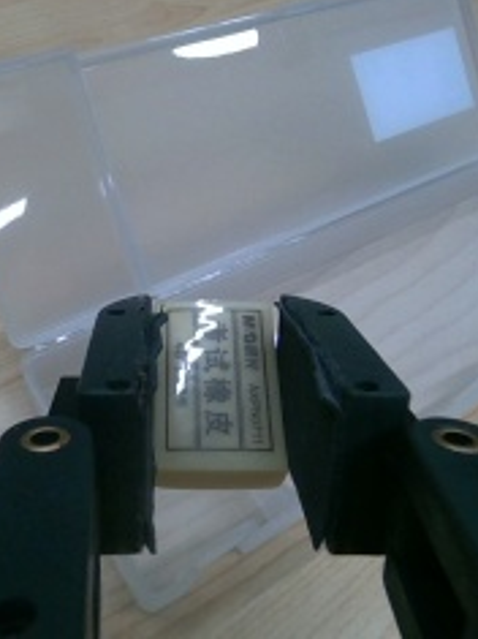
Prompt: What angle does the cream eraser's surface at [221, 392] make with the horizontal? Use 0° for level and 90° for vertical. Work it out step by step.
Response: Normal (right, down, forward): [0.13, -0.58, -0.80]
Up: [0.20, -0.58, -0.79]
Result: 4 degrees.

